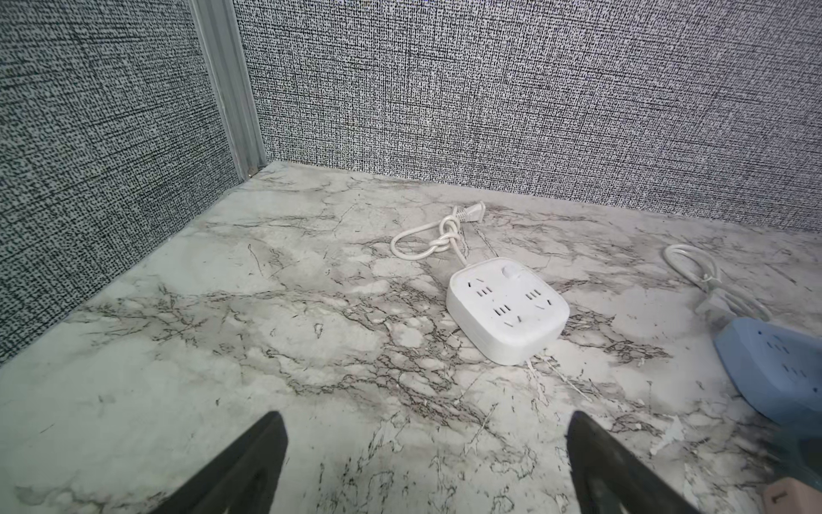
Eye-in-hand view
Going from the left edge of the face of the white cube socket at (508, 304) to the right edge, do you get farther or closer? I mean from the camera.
Farther.
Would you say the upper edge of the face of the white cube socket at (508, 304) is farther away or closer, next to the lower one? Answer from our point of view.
Farther away.
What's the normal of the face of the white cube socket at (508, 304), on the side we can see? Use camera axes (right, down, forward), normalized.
(0.07, -0.79, -0.61)
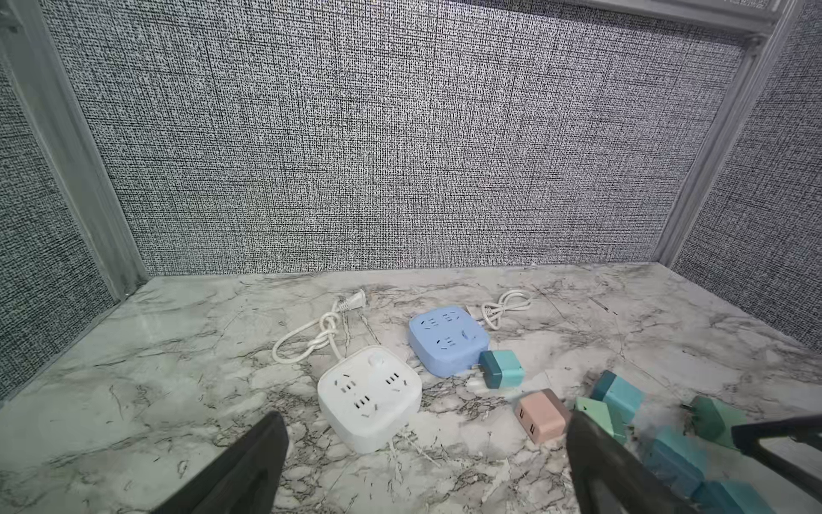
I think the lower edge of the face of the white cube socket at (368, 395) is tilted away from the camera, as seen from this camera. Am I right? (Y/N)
N
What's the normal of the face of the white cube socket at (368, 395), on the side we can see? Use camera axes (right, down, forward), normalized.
(0.05, -0.88, -0.46)
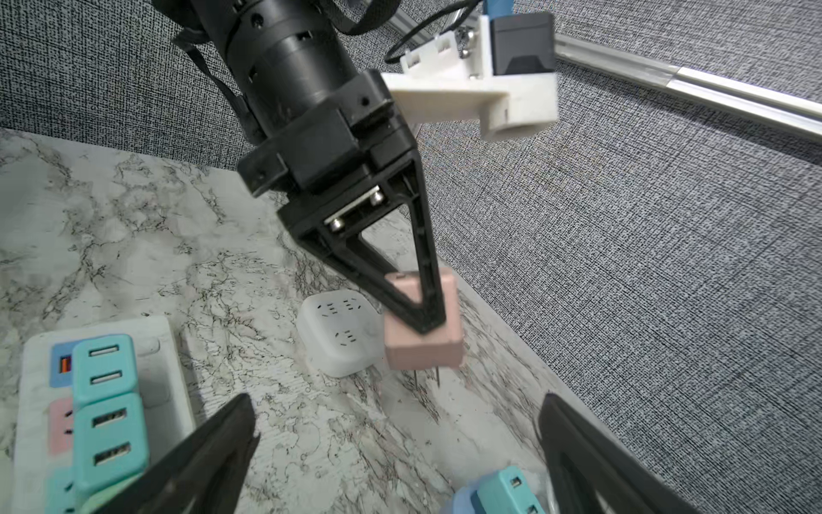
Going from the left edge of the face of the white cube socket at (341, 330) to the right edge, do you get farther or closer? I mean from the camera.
Farther.
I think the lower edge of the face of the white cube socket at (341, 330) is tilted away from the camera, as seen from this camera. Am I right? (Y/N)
N
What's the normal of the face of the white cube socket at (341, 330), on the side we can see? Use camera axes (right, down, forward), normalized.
(0.45, -0.79, -0.42)
